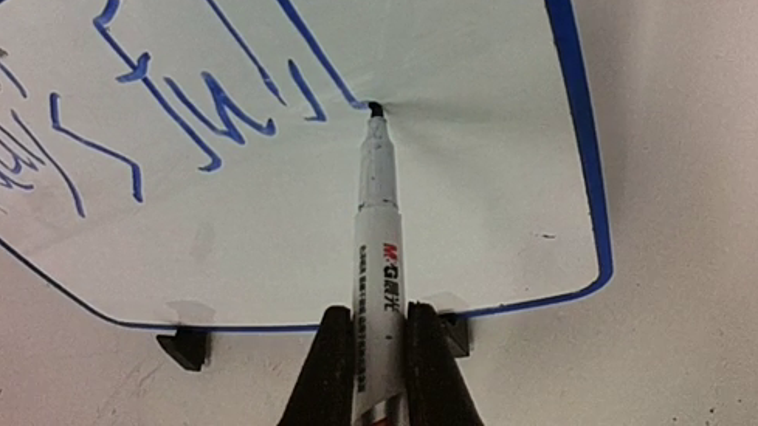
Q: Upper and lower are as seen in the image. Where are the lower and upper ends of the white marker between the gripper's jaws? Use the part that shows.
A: 377,425 and 377,103
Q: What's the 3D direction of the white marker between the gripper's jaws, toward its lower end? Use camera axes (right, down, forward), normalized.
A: [0.00, 0.78, -0.62]
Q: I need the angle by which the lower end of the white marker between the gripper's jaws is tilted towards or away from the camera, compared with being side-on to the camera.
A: Towards by 36 degrees.
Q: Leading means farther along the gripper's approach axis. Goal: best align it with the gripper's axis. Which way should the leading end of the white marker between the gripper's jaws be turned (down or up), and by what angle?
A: Turn it down by 9 degrees.
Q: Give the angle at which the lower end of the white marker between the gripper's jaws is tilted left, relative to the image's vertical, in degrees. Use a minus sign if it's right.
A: 0
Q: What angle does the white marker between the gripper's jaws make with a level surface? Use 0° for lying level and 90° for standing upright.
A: 20 degrees.
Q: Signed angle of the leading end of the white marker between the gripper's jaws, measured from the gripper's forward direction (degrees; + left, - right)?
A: 0
